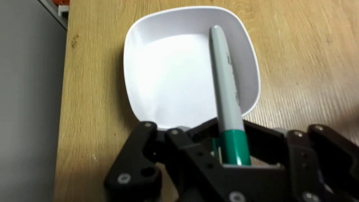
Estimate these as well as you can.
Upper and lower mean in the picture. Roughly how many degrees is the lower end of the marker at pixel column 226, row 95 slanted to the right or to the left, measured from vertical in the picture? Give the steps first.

Ends: lower column 236, row 166; upper column 217, row 25
Result: 8 degrees right

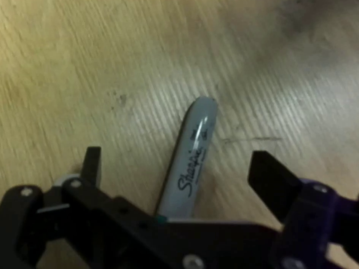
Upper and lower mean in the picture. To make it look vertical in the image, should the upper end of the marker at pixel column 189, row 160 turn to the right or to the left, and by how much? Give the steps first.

Ends: upper column 206, row 96; lower column 171, row 225
Result: turn it 16 degrees left

